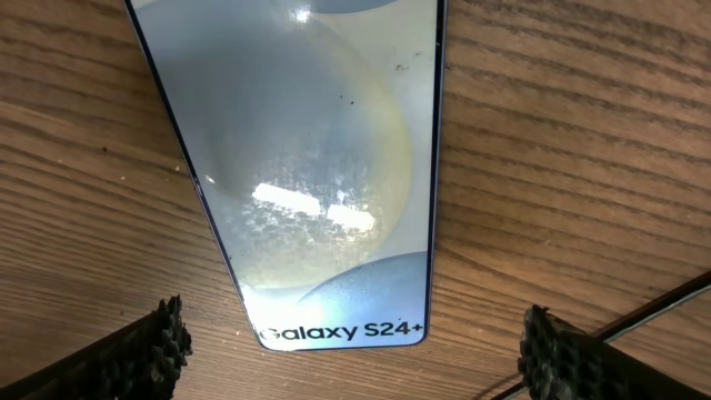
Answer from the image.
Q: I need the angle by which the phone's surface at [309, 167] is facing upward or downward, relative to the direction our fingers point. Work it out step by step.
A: Normal (right, down, forward): x=-0.01, y=0.56, z=-0.83
Fingers: x=0.01, y=-0.44, z=0.90
Result: downward by 8°
